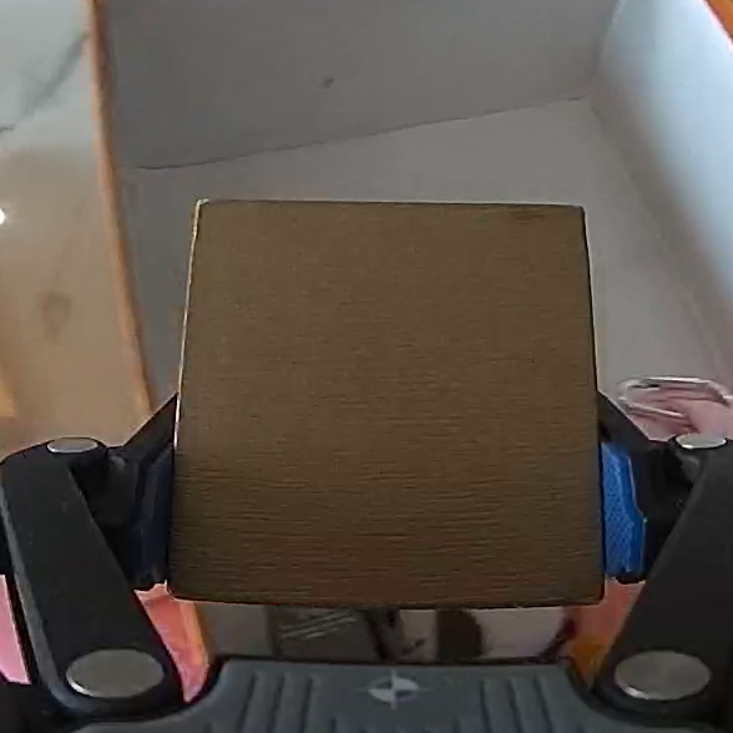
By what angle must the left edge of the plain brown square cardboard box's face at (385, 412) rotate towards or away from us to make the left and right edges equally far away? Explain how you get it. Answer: Normal (right, down, forward): x=-0.02, y=-0.22, z=-0.97
Result: 0 degrees
